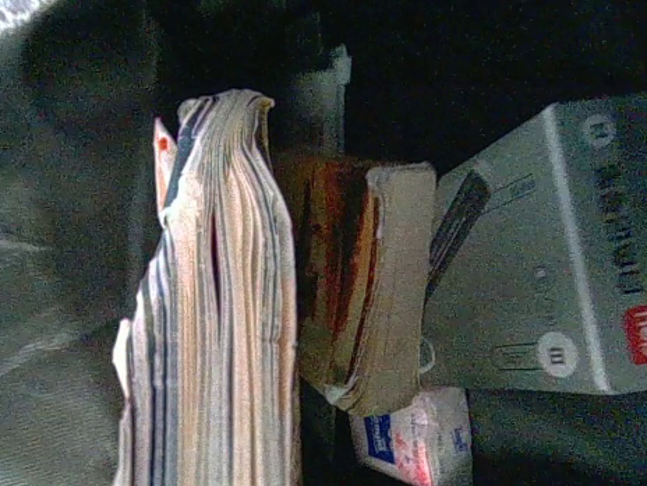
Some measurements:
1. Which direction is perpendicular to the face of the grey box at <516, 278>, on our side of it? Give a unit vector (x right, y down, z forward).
x=-0.91, y=0.08, z=-0.40
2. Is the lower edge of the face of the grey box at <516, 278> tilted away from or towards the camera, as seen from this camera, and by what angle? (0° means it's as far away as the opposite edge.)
8° away
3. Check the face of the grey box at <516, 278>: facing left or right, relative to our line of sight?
Left
